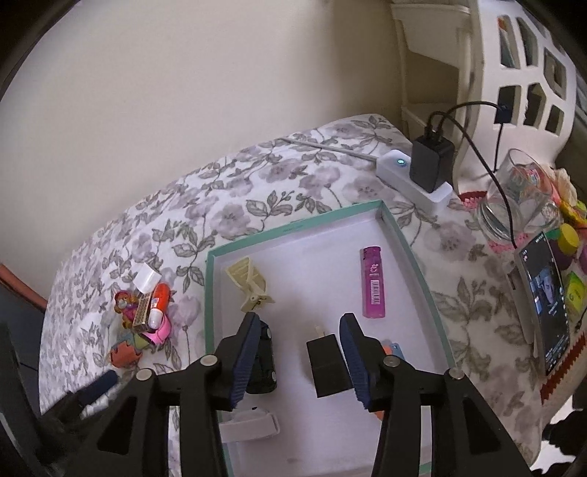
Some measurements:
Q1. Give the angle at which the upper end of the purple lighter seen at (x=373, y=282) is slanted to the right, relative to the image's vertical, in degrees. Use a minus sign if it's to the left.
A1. -3

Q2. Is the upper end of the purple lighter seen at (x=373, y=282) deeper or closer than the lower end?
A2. deeper

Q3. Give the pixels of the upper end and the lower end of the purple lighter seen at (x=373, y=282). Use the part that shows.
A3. (x=370, y=246) and (x=374, y=318)

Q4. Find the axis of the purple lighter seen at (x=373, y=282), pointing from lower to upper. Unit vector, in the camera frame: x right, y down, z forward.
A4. [0.10, -0.82, 0.56]

